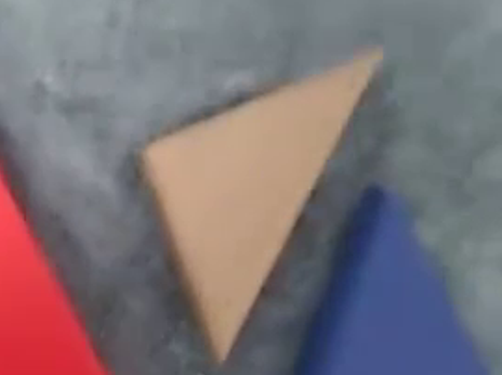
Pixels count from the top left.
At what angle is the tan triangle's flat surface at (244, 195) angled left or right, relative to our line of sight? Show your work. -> Normal (right, down, forward): [0.29, 0.03, -0.96]
Result: Right by 17 degrees.
